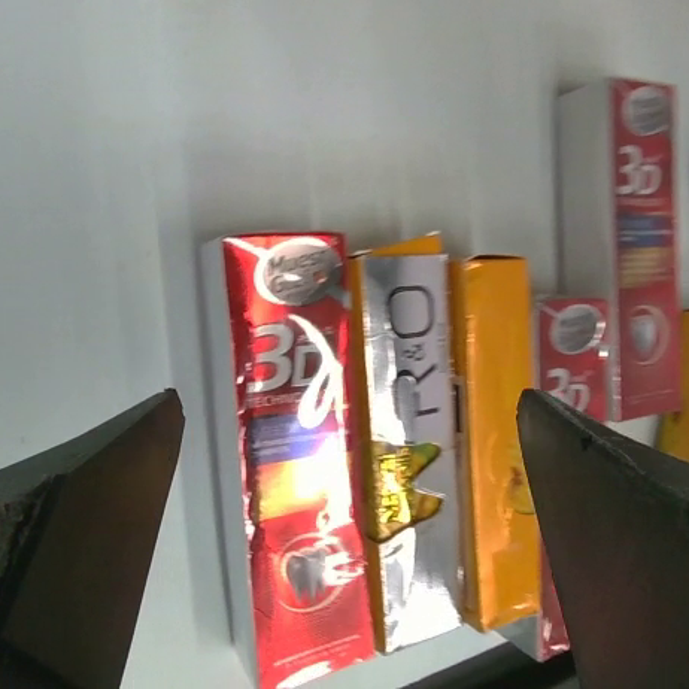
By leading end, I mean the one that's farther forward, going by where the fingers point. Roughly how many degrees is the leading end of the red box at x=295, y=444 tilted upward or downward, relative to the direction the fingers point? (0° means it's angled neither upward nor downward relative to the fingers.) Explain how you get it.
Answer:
Ends: upper x=283, y=232; lower x=310, y=683
Axis, lower to upper (right, down, forward): x=-0.05, y=-0.99, z=-0.09
Fingers: x=0.01, y=-0.78, z=0.62
Result: 44 degrees upward.
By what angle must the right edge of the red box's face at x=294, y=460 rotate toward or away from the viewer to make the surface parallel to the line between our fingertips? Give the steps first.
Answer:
Normal (right, down, forward): x=0.41, y=0.06, z=-0.91
Line between the fingertips: x=1.00, y=-0.01, z=-0.02
Result: Turn it 25 degrees toward the viewer.
